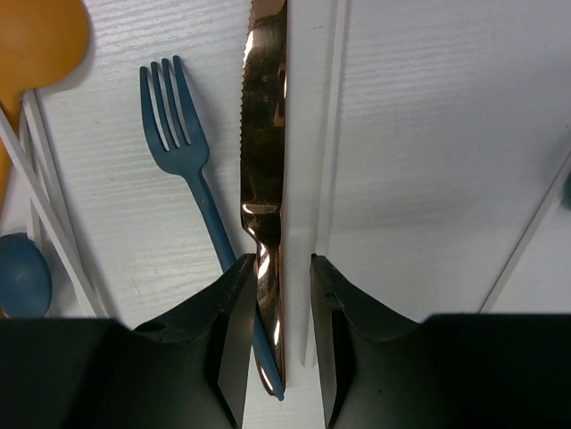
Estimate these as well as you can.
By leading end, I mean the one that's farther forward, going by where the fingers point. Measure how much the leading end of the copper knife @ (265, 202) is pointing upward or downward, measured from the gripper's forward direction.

Upward by 59°.

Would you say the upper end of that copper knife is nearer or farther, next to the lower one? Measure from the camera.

Nearer.

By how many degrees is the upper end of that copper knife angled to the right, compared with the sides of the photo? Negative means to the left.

-2

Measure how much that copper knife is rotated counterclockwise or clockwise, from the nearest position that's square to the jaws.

Counterclockwise by 1°.

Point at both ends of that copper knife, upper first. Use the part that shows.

(257, 0) and (272, 399)

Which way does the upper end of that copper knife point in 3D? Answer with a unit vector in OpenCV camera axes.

(-0.02, -0.95, -0.31)

